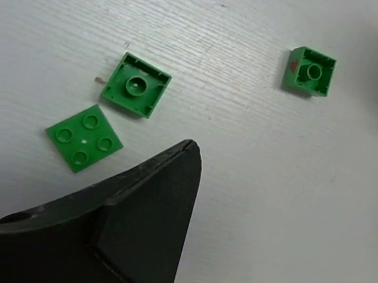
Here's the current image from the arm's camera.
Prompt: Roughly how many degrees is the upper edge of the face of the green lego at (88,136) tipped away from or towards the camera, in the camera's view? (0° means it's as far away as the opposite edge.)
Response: 6 deg towards the camera.

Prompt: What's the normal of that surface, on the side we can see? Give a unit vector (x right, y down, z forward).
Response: x=0.25, y=0.13, z=-0.96

